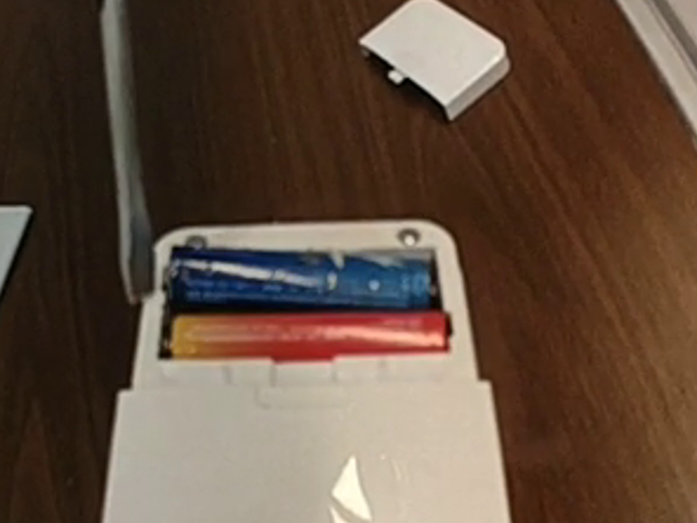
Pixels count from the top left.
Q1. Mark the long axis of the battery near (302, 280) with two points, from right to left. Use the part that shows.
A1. (437, 282) and (168, 280)

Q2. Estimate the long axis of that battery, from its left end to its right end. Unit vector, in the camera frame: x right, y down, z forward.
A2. x=1.00, y=0.01, z=0.04

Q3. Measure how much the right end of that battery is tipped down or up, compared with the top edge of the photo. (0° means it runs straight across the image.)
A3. 0°.

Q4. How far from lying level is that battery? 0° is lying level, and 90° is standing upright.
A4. 21°.

